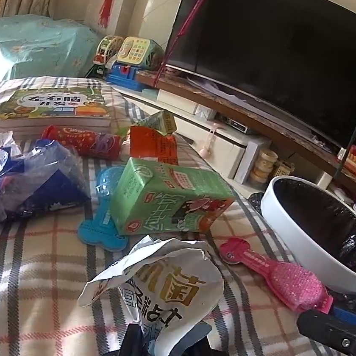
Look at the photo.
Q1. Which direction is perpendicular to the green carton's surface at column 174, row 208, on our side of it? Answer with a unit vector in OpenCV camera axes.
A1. [0.39, 0.65, -0.65]

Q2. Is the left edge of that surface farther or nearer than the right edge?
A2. Nearer.

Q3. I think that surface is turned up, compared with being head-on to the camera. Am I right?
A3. No.

